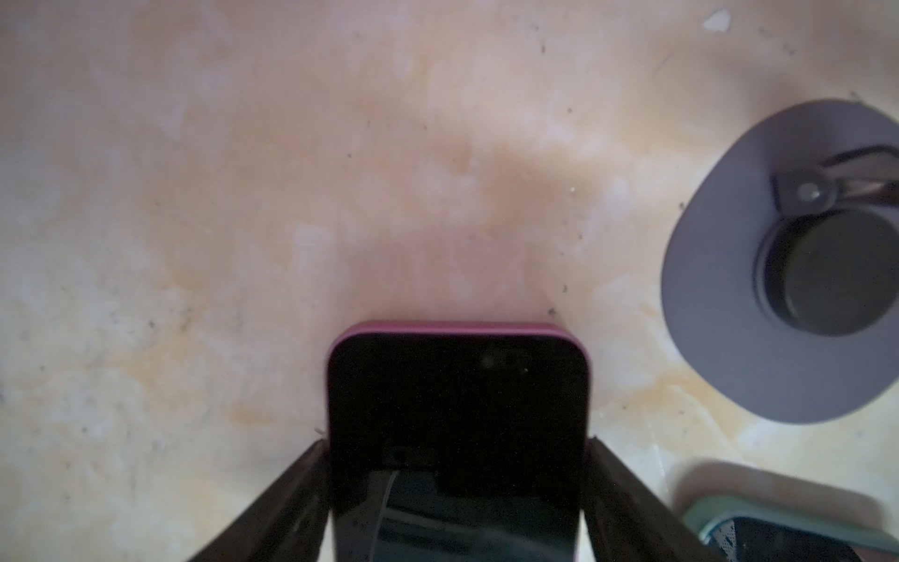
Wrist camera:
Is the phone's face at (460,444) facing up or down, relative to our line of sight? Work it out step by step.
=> Normal (right, down, forward): (-0.01, 0.11, -0.99)
Result: down
